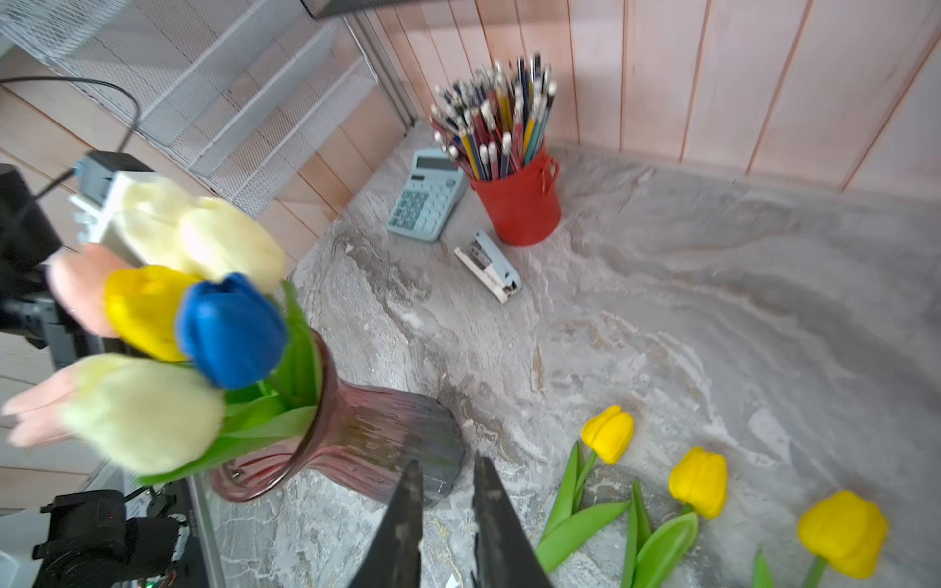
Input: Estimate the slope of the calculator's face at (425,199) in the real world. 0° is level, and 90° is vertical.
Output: 8°
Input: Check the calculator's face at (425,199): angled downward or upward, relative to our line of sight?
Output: up
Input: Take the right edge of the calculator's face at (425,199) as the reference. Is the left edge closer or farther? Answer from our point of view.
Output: farther
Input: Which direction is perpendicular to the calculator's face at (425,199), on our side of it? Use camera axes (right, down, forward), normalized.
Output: (-0.43, -0.35, -0.83)
